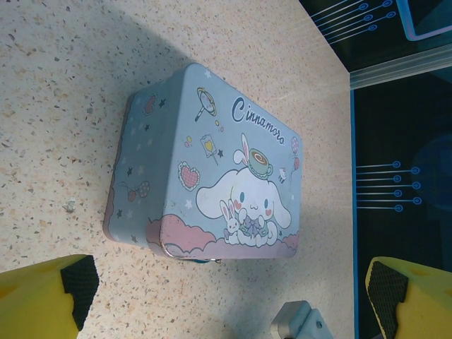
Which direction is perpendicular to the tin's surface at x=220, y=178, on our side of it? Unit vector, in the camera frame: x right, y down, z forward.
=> [0.76, -0.06, -0.65]
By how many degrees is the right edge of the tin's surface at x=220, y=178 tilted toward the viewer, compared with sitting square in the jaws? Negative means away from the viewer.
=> -50
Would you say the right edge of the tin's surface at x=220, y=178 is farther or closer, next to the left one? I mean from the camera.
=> farther
